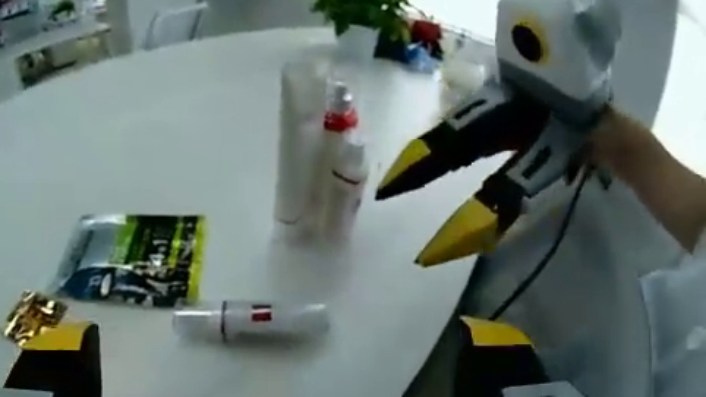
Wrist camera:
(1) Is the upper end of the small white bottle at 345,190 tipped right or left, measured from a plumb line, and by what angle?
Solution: 0°
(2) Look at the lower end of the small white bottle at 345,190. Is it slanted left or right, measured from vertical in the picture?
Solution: left
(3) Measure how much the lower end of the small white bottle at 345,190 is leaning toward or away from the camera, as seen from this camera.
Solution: 33° away
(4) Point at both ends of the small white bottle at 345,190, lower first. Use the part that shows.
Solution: 332,240 and 357,139
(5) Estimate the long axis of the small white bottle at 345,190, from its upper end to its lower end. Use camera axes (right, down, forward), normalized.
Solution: (-0.23, 0.81, 0.54)
